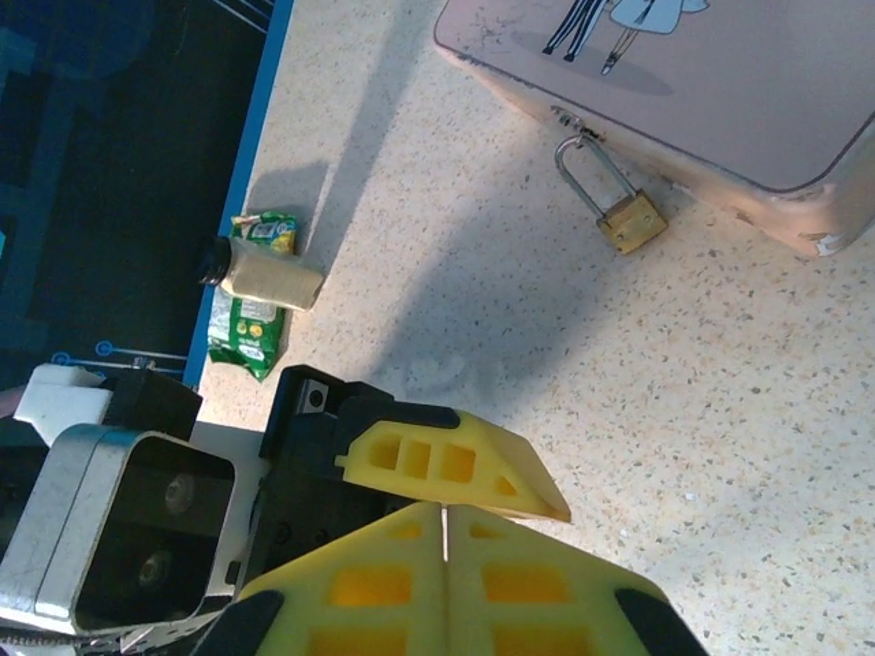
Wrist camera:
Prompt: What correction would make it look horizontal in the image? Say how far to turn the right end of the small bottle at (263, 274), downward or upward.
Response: Turn it 17° upward.

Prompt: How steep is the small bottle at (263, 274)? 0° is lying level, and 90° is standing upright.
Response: 87°.

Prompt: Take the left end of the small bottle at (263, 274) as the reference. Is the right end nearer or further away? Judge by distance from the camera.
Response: Further away.

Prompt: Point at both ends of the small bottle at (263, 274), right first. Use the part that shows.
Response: (319, 292) and (203, 256)

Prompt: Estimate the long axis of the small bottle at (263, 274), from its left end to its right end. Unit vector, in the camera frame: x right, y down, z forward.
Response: (0.66, 0.21, 0.72)

